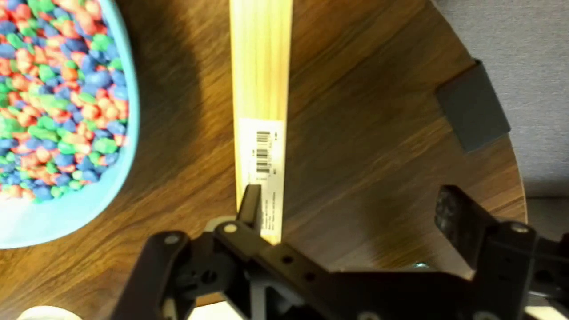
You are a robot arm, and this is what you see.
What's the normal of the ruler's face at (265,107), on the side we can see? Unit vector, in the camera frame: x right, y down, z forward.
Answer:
[-0.02, 0.51, -0.86]
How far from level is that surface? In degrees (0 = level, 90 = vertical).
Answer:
1°
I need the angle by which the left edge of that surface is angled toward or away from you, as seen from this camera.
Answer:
4° away
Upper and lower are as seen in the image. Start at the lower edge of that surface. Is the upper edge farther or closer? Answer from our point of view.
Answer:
closer
